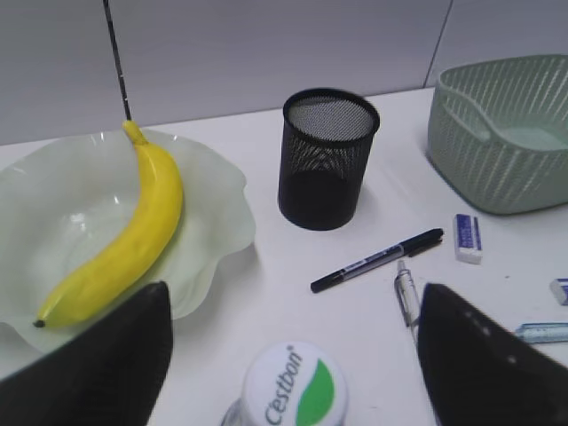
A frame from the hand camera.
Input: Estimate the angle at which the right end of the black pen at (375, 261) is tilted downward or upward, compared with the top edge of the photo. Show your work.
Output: Ends: right (444, 233); left (310, 288)
Result: up by 22 degrees
